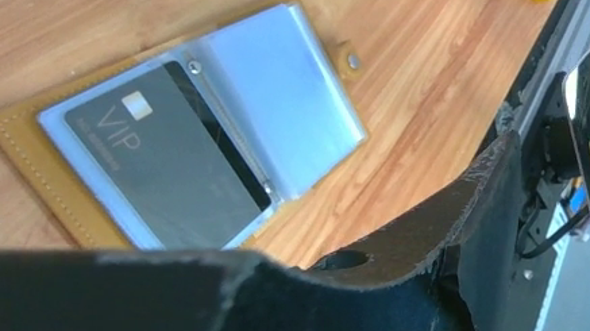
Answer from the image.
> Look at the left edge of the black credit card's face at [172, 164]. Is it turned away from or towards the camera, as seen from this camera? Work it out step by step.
Normal (right, down, forward): [0.62, -0.13, -0.77]
Result: Towards the camera
